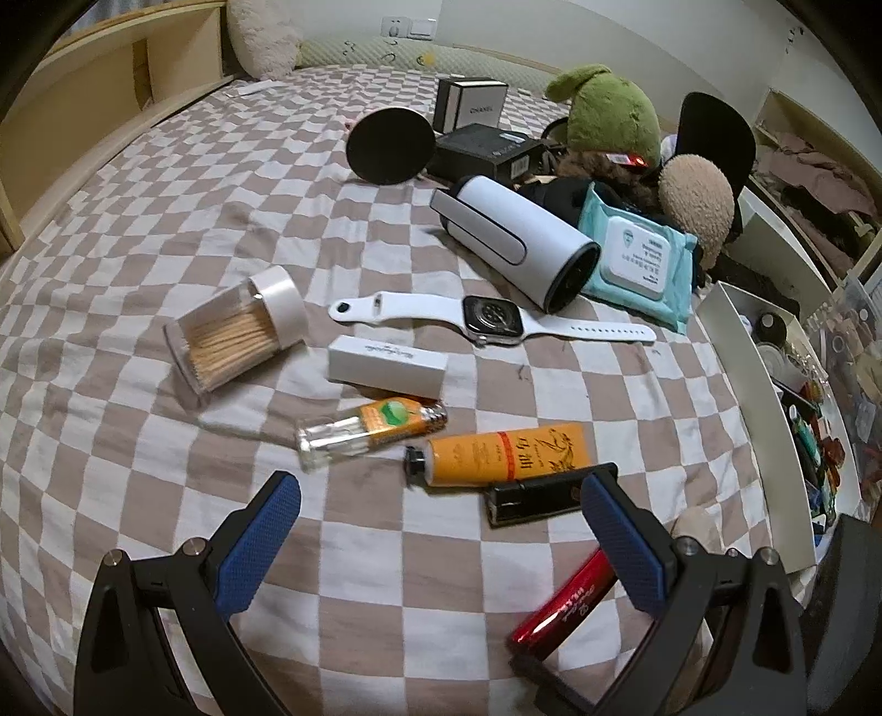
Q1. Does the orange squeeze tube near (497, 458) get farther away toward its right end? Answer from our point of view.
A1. Yes

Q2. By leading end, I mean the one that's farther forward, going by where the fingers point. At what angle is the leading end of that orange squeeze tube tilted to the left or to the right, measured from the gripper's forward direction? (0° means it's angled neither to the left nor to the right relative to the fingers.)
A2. To the right by 71°

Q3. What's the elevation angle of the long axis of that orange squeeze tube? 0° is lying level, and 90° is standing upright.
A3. 4°

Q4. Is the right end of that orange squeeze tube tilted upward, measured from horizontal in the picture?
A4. Yes

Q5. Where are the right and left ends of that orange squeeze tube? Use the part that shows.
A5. (589, 442) and (404, 469)

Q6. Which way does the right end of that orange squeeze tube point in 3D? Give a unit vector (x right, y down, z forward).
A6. [0.94, -0.01, 0.34]

